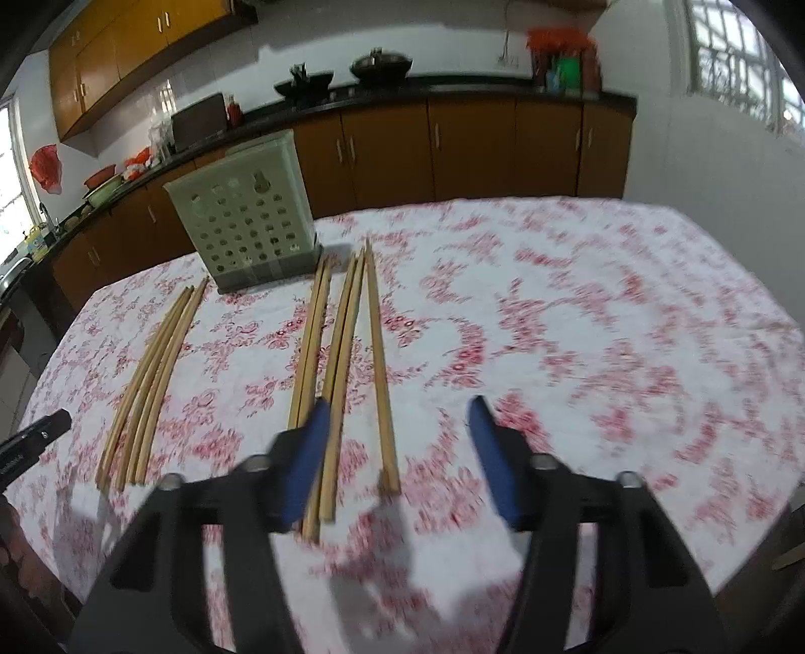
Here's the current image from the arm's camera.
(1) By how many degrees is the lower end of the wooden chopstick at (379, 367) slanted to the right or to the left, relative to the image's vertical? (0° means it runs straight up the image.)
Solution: Right by 5°.
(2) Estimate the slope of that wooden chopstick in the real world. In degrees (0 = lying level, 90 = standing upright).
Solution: 1°.
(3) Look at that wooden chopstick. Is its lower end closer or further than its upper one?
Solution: Closer.
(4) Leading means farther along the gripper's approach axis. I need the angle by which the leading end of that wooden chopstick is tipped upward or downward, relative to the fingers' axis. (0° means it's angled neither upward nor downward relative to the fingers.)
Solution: Up by 28°.
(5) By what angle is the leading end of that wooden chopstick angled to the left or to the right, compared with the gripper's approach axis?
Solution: Left by 8°.
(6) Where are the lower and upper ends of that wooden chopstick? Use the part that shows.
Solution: (393, 494) and (368, 238)
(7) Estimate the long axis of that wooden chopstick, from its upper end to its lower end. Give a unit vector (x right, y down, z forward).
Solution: x=0.12, y=0.68, z=-0.73
